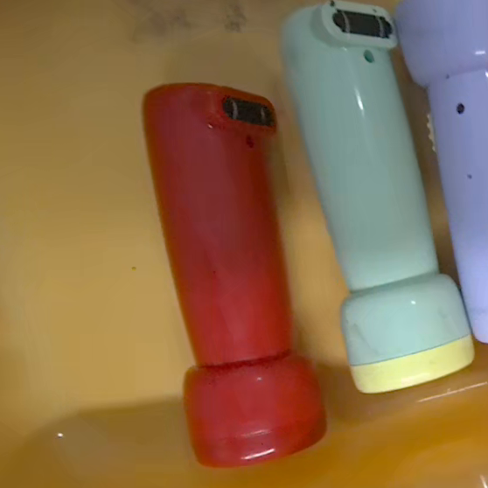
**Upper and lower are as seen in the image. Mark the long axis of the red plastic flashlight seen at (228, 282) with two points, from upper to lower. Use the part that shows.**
(194, 83) and (260, 461)

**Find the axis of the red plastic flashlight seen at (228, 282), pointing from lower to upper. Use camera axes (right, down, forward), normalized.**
x=-0.11, y=-0.99, z=0.06

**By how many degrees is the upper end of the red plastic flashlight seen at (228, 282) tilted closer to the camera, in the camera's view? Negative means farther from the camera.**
-1

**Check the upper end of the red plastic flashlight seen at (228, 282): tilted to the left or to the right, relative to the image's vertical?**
Left

